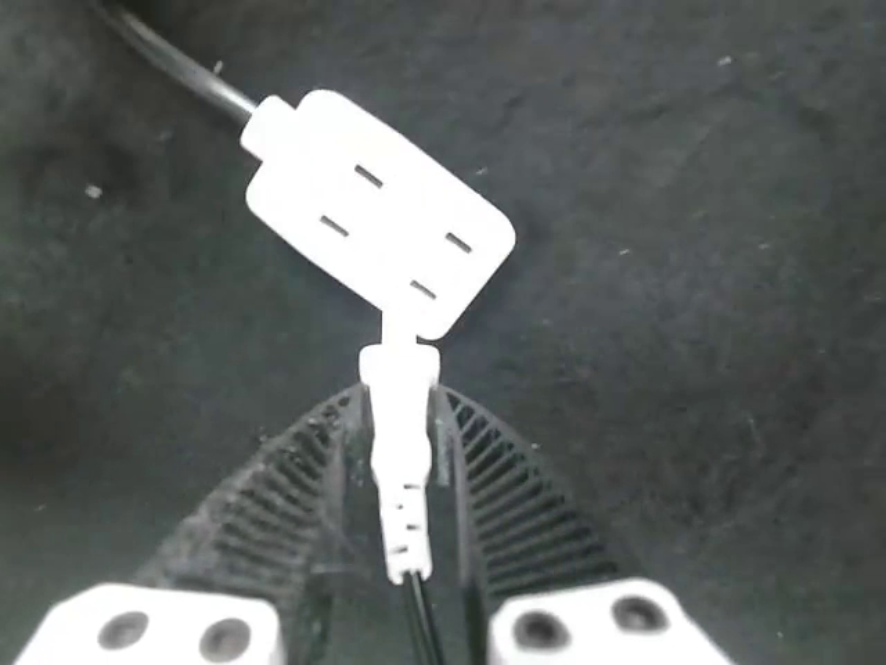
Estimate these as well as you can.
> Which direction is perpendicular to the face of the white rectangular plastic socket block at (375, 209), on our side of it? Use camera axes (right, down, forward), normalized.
x=-0.01, y=0.26, z=-0.96
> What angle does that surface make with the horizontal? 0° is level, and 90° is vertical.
3°.
